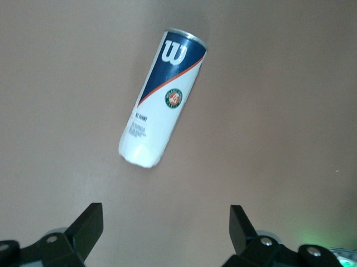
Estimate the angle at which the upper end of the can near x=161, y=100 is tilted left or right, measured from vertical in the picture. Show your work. Ends: upper x=187, y=32; lower x=136, y=164
Result: 21 deg right
